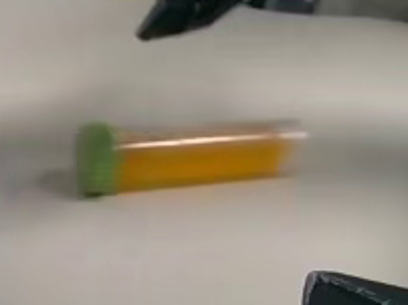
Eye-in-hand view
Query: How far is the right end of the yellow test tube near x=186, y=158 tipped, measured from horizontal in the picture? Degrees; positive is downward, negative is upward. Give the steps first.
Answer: Ends: right x=304, y=148; left x=76, y=166
Result: -5
